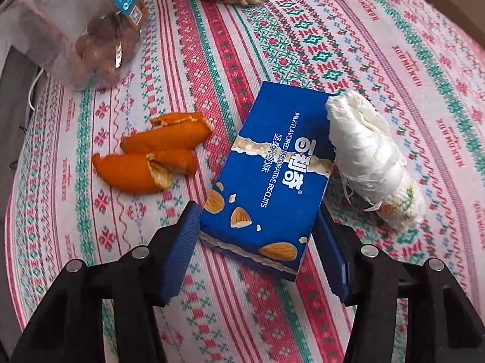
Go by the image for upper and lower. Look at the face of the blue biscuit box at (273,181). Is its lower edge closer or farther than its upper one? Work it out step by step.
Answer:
Normal (right, down, forward): x=-0.23, y=-0.29, z=-0.93
Result: Closer.
